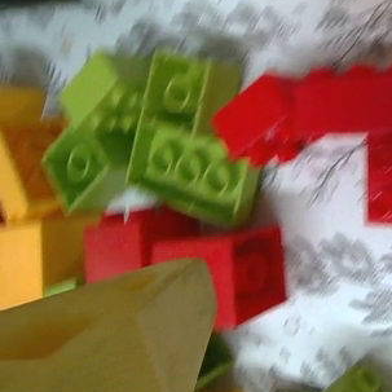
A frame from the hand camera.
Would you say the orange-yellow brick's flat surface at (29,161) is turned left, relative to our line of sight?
no
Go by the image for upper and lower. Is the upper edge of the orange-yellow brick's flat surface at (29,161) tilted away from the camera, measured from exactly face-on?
yes
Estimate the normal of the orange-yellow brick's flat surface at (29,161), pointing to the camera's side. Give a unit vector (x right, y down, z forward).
x=0.41, y=-0.50, z=-0.76
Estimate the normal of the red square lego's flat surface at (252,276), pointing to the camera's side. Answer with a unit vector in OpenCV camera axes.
x=0.71, y=-0.05, z=-0.71
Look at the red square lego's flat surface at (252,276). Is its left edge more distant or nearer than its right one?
nearer
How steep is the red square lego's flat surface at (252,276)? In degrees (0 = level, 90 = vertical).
89°
